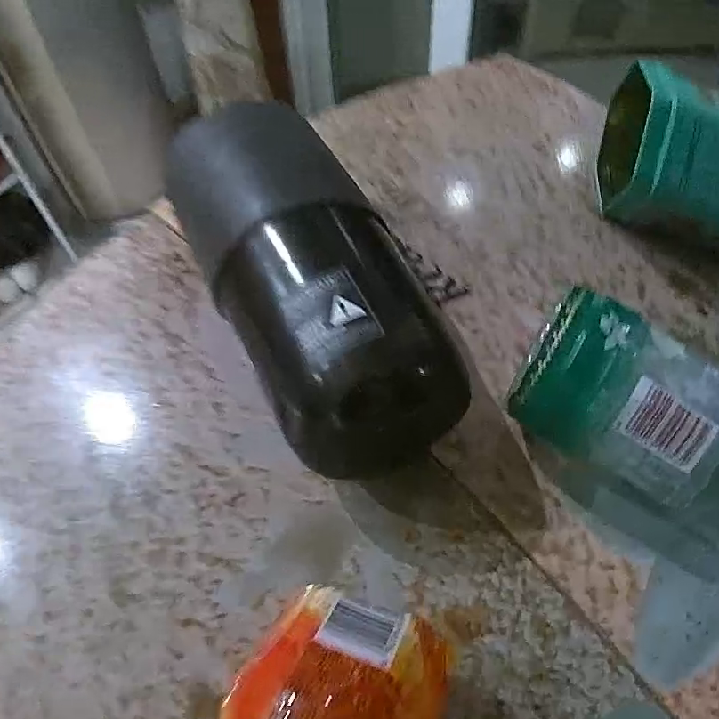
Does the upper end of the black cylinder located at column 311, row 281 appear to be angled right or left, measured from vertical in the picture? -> Left
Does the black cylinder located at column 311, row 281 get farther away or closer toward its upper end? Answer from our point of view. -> Farther away
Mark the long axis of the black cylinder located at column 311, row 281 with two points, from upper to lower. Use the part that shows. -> column 210, row 110 and column 408, row 461
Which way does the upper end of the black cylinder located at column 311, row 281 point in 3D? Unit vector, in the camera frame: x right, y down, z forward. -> [-0.42, -0.80, 0.42]
